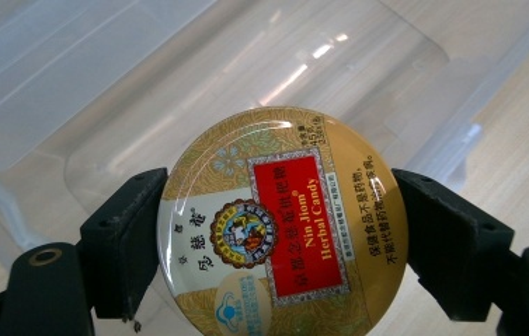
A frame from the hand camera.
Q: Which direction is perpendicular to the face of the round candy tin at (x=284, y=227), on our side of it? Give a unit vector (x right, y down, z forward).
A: [0.08, -0.11, -0.99]
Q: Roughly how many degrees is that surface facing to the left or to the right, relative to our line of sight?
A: Right by 8°
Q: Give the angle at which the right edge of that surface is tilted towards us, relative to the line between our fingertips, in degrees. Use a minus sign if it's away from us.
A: -2
